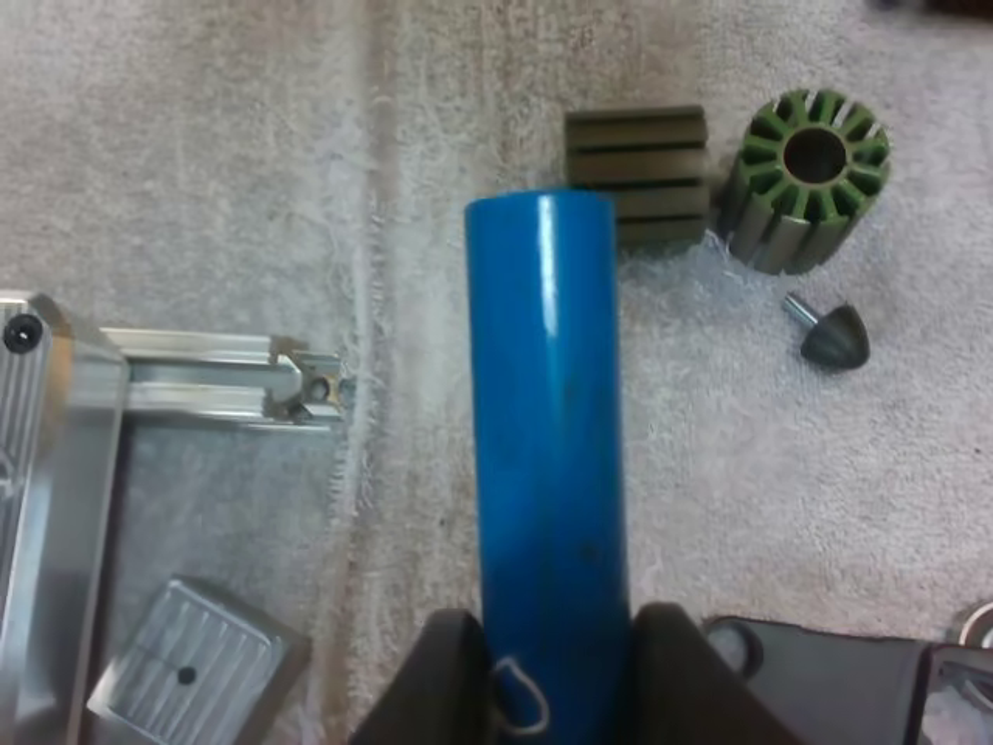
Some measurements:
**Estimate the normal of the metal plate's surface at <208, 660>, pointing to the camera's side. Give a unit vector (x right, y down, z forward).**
[-0.08, -0.23, -0.97]

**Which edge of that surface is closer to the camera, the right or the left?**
Right.

